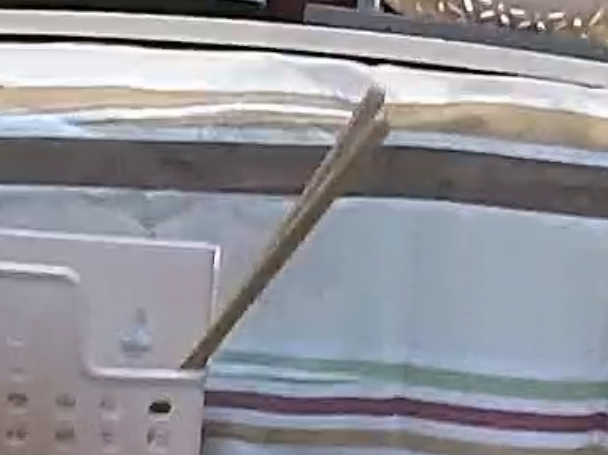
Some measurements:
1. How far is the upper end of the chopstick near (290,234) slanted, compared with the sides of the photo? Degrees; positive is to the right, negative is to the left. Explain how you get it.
Ends: upper (389,95); lower (188,371)
Result: 36
